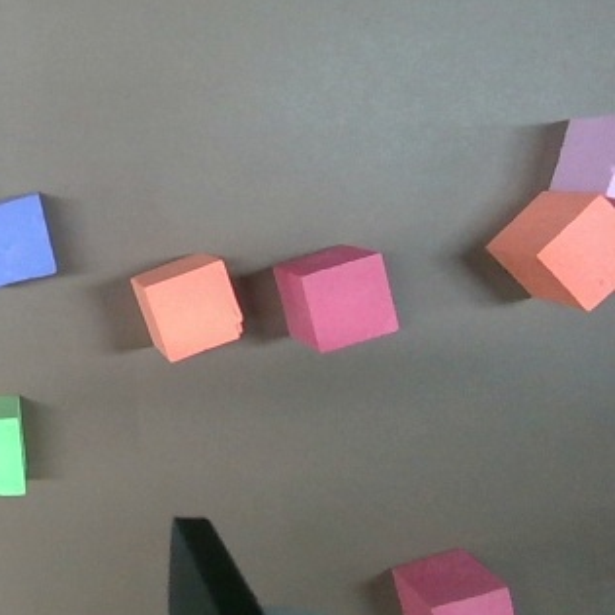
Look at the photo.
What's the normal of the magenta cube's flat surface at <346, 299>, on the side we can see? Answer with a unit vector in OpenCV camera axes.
[0.36, 0.14, -0.92]
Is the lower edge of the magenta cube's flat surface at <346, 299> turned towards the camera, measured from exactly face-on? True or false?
false
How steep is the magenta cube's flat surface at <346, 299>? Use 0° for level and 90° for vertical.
2°
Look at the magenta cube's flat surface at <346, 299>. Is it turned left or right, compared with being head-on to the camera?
right
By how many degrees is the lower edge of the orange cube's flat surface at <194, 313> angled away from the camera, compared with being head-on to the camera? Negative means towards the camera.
10
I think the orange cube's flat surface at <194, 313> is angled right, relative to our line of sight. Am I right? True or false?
true
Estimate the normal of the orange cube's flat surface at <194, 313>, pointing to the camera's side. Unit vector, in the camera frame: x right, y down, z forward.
[0.36, 0.16, -0.92]
